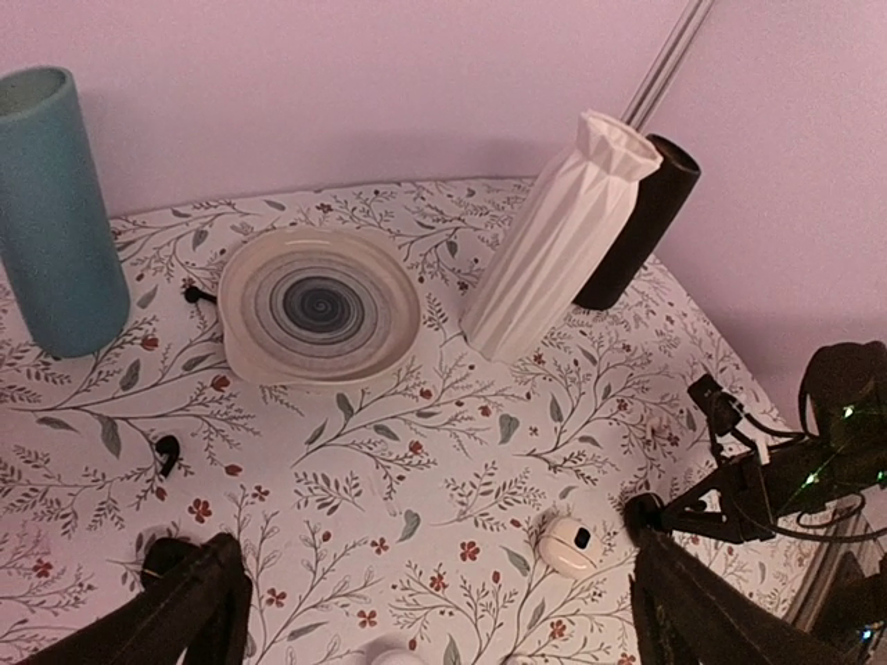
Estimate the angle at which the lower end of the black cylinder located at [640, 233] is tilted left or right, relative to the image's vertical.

Left by 31 degrees.

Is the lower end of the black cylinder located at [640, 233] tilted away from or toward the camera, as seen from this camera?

Away from the camera.

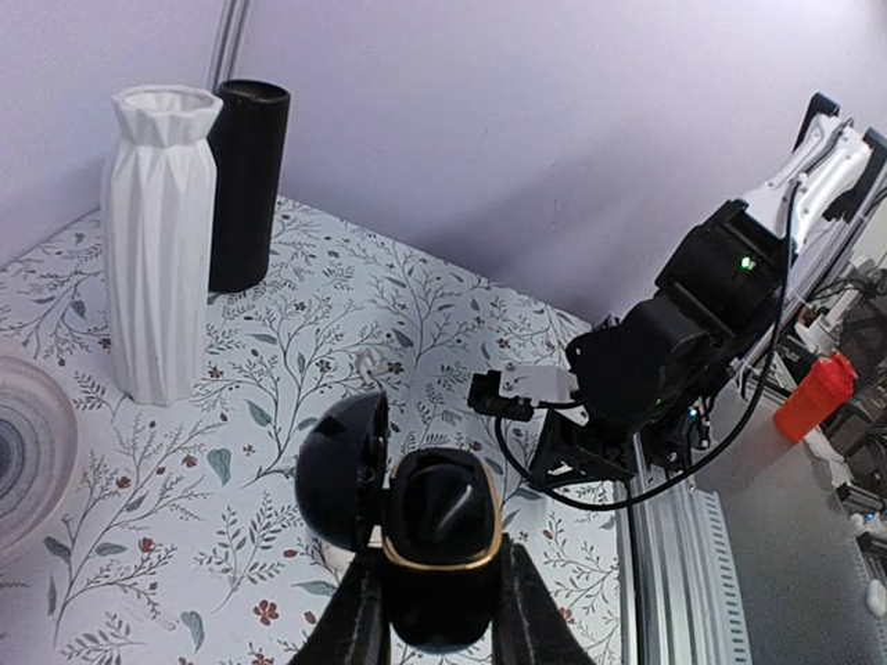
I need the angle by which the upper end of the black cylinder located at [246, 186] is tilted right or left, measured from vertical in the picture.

Right by 4 degrees.

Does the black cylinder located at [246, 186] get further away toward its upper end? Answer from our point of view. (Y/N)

N

